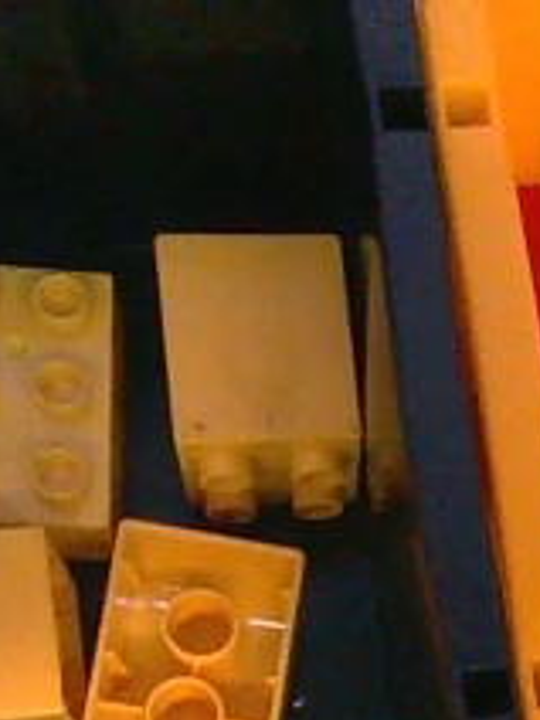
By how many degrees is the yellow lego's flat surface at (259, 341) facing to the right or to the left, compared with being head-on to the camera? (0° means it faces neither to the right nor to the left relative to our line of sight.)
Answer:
2° left
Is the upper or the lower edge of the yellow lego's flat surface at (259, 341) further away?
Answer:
upper
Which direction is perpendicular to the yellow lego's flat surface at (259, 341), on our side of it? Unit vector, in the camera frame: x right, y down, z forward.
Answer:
(-0.02, -0.42, -0.91)
